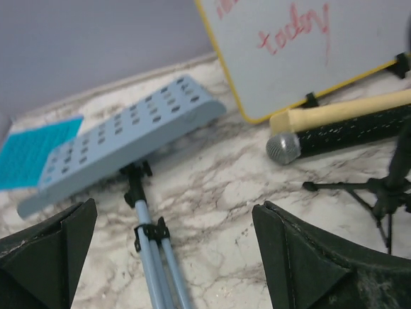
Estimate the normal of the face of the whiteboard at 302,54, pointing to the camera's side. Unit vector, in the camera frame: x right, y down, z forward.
[-0.01, 0.25, -0.97]
